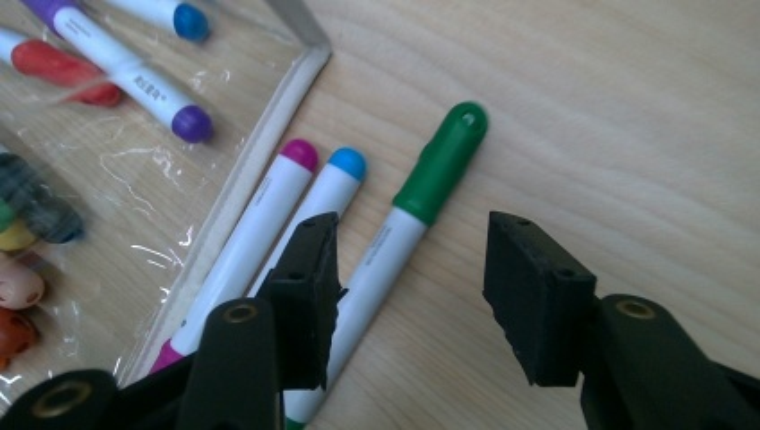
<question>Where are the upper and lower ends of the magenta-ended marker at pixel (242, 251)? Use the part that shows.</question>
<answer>(309, 143) and (164, 377)</answer>
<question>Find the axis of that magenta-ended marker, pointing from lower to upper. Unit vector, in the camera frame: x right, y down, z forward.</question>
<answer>x=0.52, y=-0.85, z=0.06</answer>
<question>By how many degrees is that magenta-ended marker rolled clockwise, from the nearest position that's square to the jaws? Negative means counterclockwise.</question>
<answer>33</answer>
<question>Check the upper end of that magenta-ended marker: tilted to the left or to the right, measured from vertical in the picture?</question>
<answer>right</answer>
